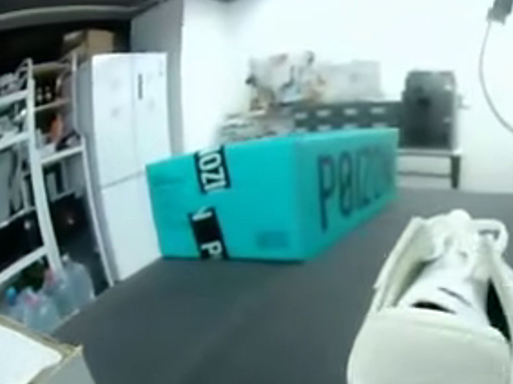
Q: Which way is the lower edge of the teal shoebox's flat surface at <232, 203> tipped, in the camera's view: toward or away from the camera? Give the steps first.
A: Normal (right, down, forward): x=-0.58, y=0.21, z=-0.79
Result: Away from the camera
